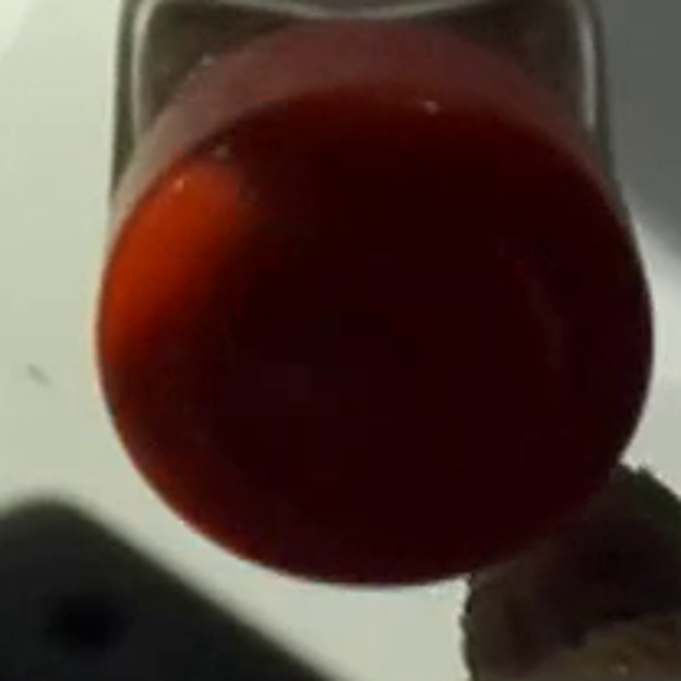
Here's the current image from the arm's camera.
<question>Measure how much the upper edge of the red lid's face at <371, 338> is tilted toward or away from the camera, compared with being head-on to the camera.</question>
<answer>Toward by 29 deg</answer>
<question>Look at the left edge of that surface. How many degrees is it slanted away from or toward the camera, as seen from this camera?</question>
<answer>Toward by 3 deg</answer>
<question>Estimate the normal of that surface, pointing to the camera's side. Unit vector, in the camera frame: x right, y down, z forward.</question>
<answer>[0.03, 0.48, -0.88]</answer>
